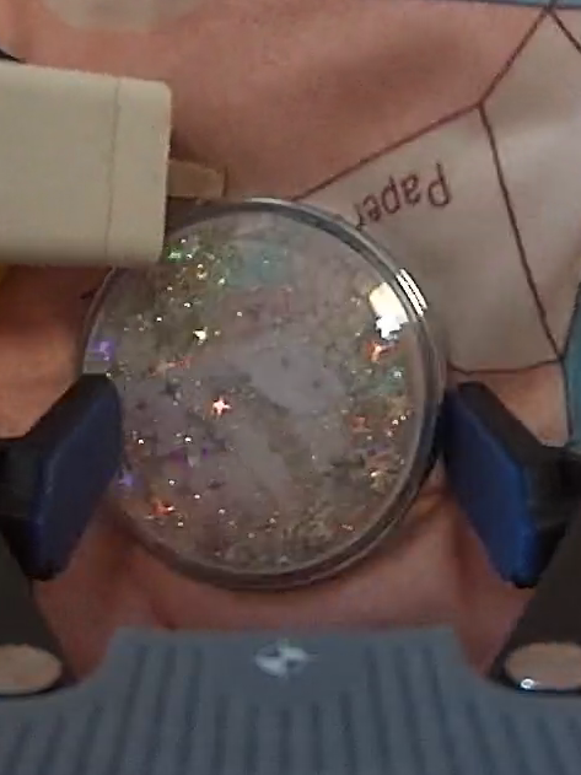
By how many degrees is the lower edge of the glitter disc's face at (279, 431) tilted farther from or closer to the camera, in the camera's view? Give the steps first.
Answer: Normal (right, down, forward): (-0.23, 0.05, -0.97)
Result: Farther by 6°
